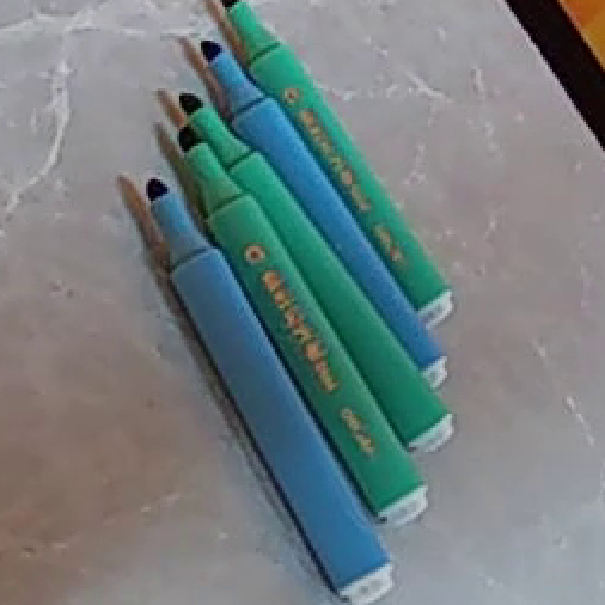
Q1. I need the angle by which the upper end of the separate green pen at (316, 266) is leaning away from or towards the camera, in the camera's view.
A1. away by 2 degrees

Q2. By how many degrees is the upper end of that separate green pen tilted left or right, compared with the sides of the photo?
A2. left by 35 degrees

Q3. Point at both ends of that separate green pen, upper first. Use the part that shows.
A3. (194, 89) and (440, 443)

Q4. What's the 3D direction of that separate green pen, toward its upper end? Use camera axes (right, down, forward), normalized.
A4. [-0.57, -0.82, 0.02]

